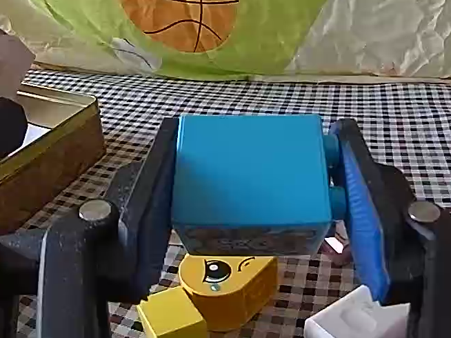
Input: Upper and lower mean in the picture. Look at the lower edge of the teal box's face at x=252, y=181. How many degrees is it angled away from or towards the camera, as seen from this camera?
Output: 25 deg towards
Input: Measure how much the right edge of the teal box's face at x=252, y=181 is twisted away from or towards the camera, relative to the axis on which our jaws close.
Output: 1 deg towards
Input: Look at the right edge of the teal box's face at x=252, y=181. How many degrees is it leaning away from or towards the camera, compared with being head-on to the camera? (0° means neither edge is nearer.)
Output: 1 deg towards
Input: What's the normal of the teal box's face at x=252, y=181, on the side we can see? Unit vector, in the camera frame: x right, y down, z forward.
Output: (-0.07, -0.45, -0.89)
